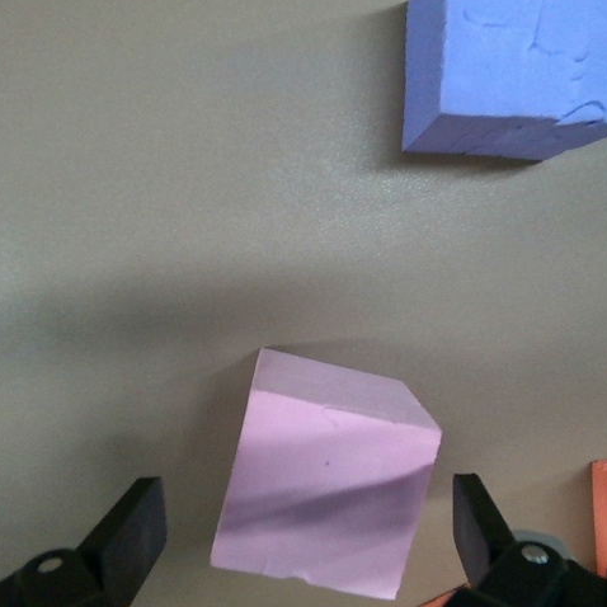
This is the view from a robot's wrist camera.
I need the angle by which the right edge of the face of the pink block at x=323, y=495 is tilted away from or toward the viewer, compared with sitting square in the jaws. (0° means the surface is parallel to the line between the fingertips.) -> 5 deg away from the viewer
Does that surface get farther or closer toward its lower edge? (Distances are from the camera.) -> farther
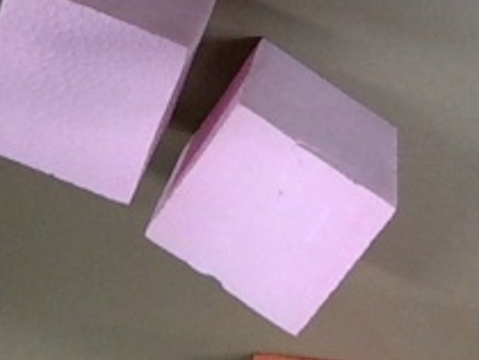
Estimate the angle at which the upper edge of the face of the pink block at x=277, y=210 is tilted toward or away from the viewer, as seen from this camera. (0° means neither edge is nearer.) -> 31 deg toward the viewer
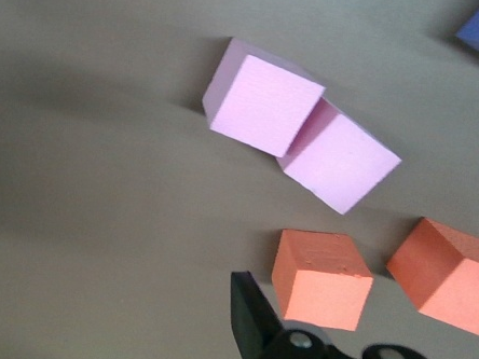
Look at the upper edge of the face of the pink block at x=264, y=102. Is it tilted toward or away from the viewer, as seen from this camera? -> toward the viewer
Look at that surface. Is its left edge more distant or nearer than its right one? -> nearer
